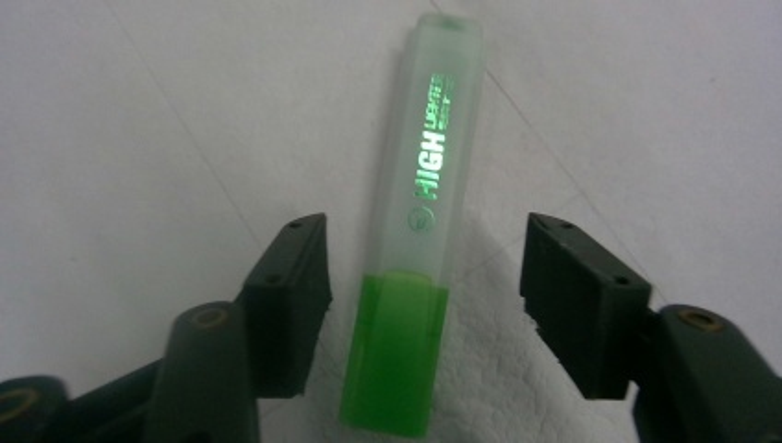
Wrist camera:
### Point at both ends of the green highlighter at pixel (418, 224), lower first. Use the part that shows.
(382, 432) and (454, 16)

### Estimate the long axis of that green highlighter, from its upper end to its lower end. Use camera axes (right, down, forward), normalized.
[-0.18, 0.97, -0.13]

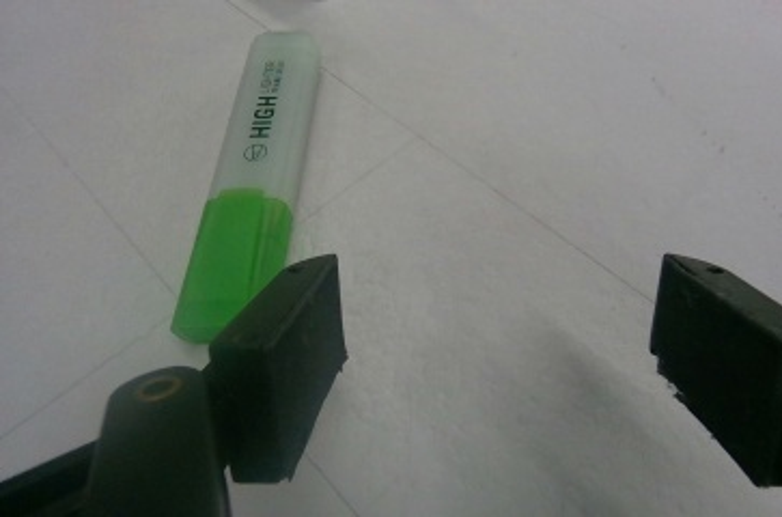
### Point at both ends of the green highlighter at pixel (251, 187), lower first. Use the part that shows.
(214, 344) and (290, 27)

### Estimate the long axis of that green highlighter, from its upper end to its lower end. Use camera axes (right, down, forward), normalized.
[-0.03, 0.86, -0.51]

